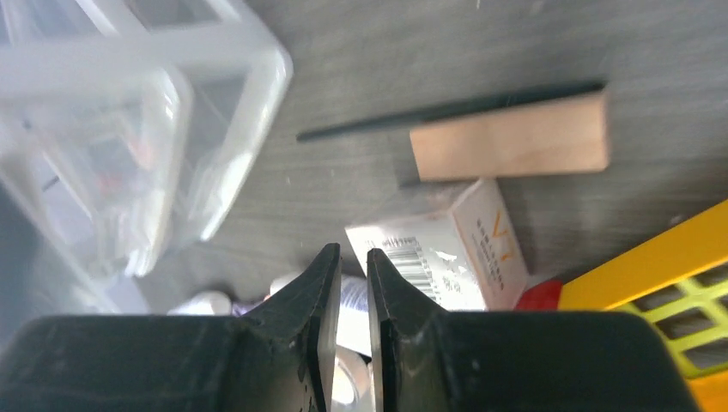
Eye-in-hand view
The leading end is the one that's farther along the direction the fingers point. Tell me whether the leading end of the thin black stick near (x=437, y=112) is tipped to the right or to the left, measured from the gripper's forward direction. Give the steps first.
Ends: left (x=296, y=137); right (x=605, y=83)
Axis, right to left (right, down, forward): x=-0.77, y=0.00, z=0.64
Fingers: x=-0.01, y=-0.76, z=0.65
Result: Left.
